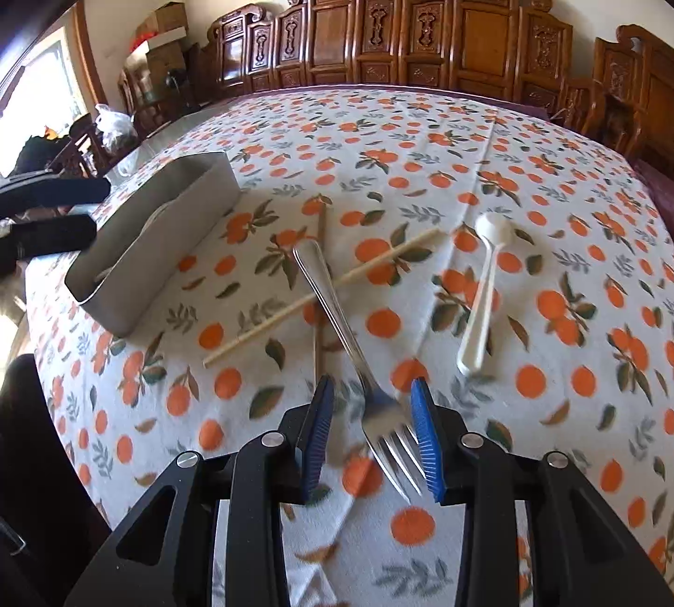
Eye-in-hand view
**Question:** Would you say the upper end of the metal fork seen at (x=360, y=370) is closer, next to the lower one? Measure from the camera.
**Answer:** Nope

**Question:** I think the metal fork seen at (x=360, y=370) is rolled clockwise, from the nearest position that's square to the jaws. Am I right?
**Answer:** Nope

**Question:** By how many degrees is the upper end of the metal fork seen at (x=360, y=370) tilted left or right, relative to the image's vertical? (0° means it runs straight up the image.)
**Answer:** Left by 24 deg

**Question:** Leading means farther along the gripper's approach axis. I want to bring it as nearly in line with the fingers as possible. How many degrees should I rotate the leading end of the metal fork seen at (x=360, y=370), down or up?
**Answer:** Turn it down by 41 deg

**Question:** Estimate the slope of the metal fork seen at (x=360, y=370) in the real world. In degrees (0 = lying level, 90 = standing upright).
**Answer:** 0 deg

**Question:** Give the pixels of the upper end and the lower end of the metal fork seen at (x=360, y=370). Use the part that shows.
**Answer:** (x=305, y=239) and (x=419, y=497)

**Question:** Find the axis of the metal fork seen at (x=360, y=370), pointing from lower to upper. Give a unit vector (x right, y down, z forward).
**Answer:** [-0.32, -0.74, 0.59]

